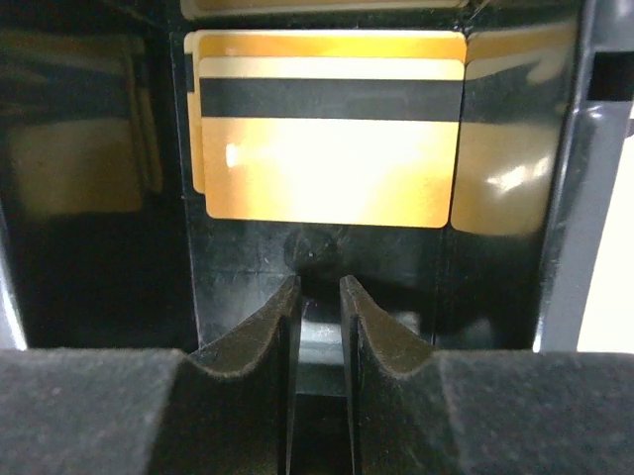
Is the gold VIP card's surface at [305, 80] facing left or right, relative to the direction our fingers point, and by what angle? Left by 7 deg
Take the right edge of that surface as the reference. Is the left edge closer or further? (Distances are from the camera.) Further
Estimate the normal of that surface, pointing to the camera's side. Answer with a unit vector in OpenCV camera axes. (-0.14, 0.45, -0.88)
